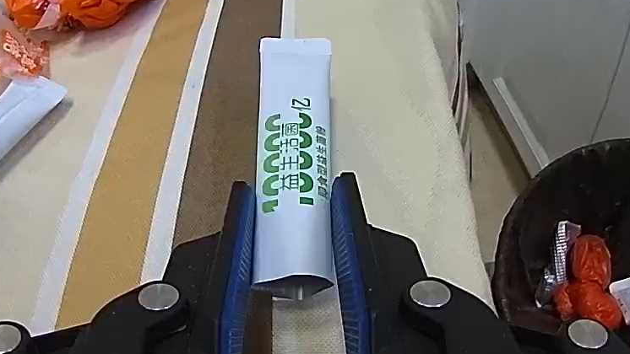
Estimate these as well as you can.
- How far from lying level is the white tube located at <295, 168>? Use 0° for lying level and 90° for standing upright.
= 4 degrees
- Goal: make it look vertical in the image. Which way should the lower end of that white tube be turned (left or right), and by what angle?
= 0 degrees
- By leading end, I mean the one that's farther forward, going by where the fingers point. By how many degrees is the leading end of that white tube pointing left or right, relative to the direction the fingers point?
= 0 degrees
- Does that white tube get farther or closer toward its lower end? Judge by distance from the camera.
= Closer
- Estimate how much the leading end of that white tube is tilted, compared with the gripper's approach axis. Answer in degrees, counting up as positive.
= 27
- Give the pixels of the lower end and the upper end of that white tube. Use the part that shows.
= <296, 298> and <295, 37>
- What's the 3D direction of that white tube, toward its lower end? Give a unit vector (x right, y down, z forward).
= [0.03, 0.80, -0.60]
